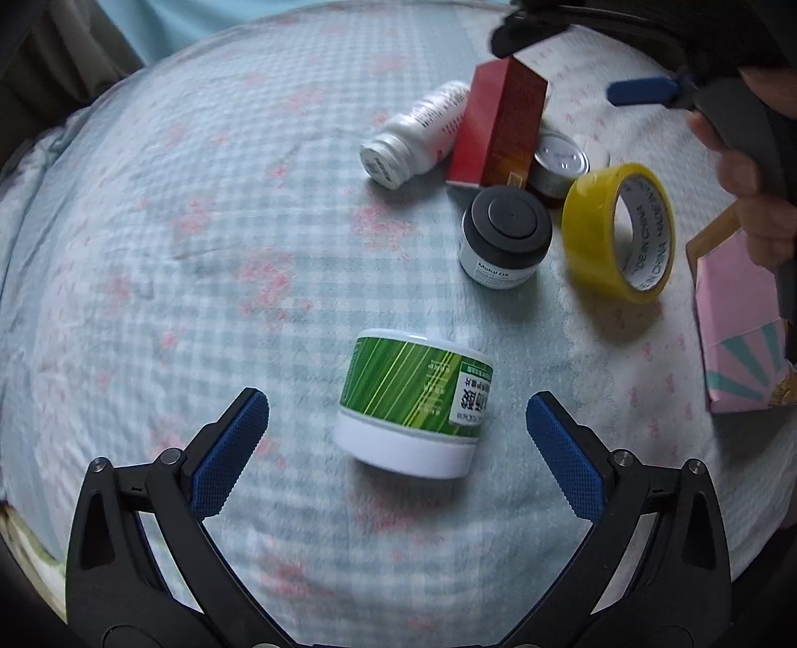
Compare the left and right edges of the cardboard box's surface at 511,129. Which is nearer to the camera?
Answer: The left edge.
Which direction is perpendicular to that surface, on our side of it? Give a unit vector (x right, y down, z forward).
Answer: x=0.33, y=0.45, z=-0.83
